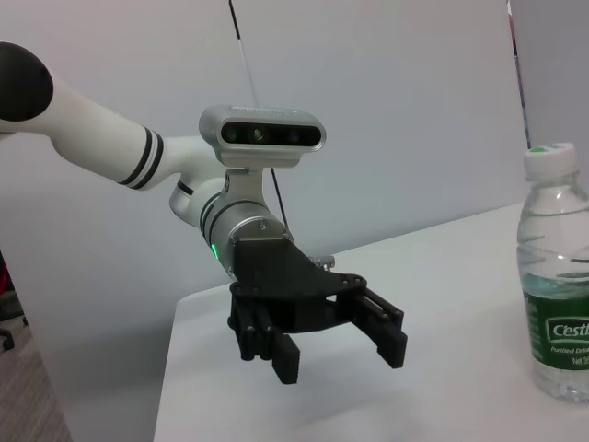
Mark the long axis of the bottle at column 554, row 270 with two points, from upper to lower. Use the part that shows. column 552, row 144 and column 556, row 400
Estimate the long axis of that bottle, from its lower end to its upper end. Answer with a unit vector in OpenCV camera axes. [-0.08, -0.99, -0.14]
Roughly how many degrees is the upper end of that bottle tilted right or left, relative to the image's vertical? 1° left
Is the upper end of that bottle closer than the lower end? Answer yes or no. Yes
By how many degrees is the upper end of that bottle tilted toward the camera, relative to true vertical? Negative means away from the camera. -8
